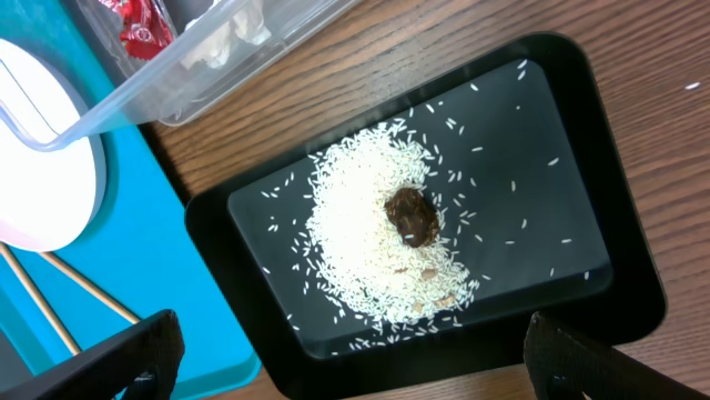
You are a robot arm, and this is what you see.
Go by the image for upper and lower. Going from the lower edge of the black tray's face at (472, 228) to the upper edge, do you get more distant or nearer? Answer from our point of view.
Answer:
Nearer
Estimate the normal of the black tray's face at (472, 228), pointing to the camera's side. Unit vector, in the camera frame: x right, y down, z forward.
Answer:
(-0.23, 0.28, -0.93)
